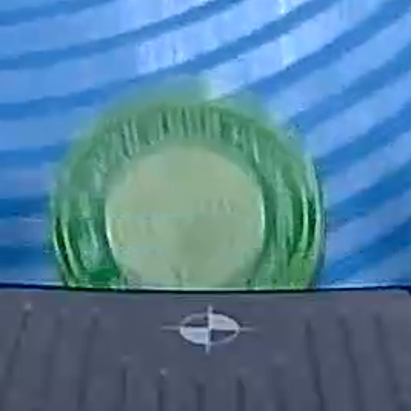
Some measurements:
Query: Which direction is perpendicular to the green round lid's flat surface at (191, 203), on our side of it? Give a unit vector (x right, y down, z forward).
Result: x=-0.04, y=-0.08, z=-1.00
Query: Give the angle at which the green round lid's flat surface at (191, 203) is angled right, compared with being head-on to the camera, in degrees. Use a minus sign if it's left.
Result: -3
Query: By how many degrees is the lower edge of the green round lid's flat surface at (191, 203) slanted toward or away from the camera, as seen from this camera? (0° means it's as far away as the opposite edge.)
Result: 5 degrees toward the camera
